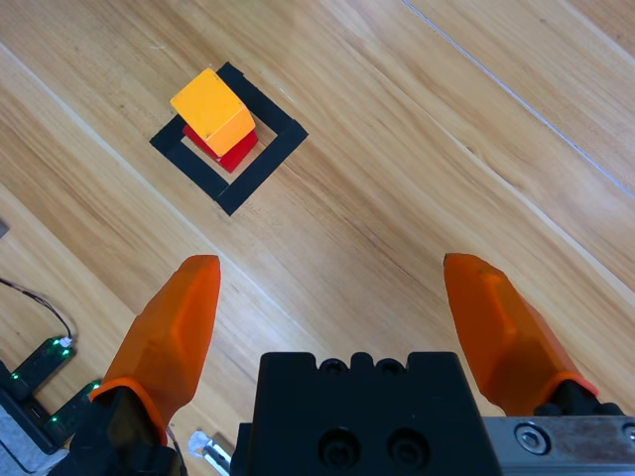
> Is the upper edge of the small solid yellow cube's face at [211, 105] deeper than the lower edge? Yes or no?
Yes
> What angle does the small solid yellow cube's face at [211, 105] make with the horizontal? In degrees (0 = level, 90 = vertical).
2 deg
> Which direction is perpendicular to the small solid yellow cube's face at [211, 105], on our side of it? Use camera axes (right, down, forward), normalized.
(0.01, -0.12, -0.99)
